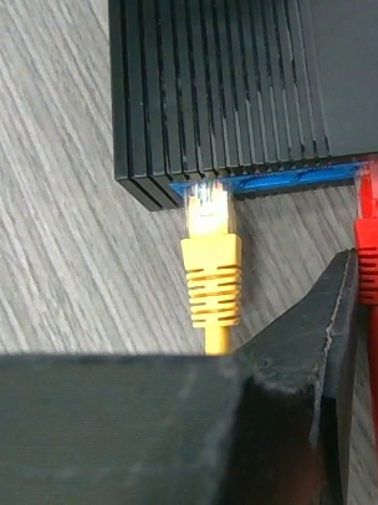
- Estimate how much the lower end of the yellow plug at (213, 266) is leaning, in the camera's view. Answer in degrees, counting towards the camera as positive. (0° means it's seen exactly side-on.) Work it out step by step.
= Ends: lower (215, 354); upper (211, 180)
Axis, upper to lower (right, down, forward): [0.03, 1.00, -0.03]
Result: 0
